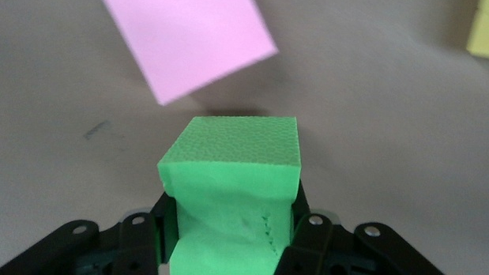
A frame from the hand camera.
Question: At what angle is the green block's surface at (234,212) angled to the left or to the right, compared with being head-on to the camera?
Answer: to the left by 7 degrees

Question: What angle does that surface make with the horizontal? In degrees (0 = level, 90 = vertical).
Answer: 7 degrees

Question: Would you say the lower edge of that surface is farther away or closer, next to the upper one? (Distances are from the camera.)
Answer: farther away

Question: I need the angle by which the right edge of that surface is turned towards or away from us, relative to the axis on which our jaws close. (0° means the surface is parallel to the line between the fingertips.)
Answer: towards us by 2 degrees

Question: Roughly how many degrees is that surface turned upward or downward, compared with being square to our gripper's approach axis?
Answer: downward by 8 degrees

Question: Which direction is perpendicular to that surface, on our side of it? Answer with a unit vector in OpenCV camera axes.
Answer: x=-0.07, y=0.38, z=-0.92

